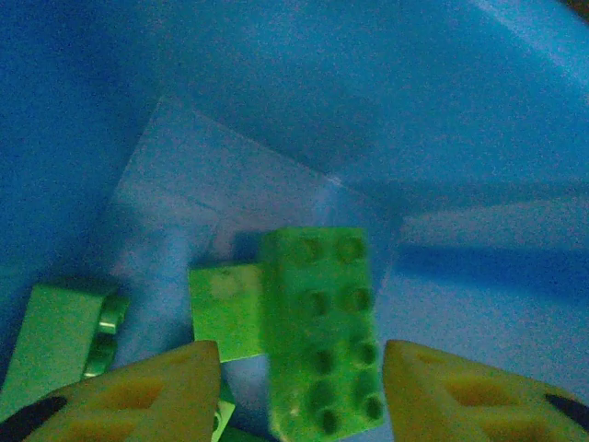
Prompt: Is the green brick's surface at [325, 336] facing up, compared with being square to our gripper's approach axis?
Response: yep

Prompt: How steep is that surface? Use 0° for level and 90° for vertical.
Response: 10°

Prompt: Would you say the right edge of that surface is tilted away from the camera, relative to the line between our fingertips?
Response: yep

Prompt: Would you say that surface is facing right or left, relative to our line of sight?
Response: right

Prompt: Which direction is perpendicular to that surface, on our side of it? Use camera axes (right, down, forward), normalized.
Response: x=0.37, y=-0.17, z=-0.91

